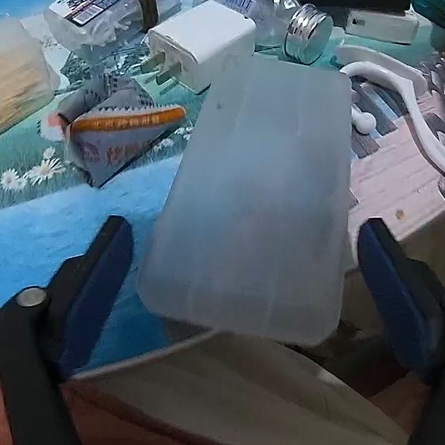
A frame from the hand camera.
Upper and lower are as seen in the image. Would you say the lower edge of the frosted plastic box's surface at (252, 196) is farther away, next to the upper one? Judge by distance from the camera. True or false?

False.

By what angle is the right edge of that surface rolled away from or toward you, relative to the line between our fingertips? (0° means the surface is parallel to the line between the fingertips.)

Away from me by 2 degrees.

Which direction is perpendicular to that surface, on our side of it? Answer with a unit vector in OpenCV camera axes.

[0.00, -0.46, -0.89]

